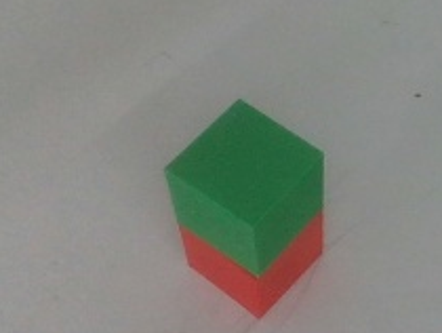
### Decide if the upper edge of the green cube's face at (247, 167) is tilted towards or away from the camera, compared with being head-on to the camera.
Away

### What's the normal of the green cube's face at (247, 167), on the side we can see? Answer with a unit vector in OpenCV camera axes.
(-0.07, -0.44, -0.90)

